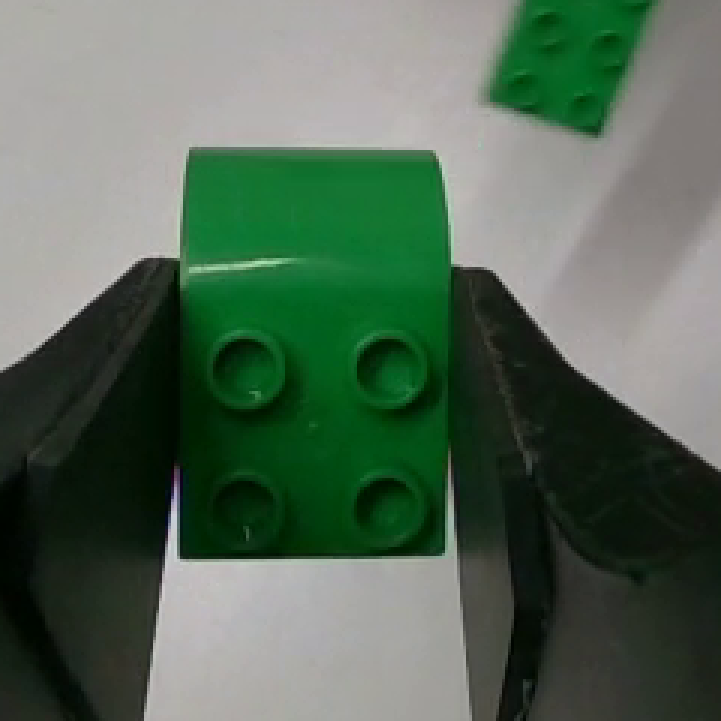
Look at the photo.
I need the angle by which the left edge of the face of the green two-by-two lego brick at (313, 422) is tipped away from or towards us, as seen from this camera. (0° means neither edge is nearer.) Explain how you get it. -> Normal (right, down, forward): [0.05, 0.21, -0.98]
Result: 0°.
